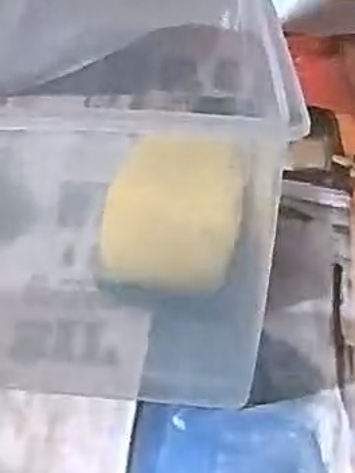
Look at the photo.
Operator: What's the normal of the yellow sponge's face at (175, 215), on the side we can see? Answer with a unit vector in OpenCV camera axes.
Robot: x=-0.03, y=0.56, z=-0.82
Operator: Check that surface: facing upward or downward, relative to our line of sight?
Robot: downward
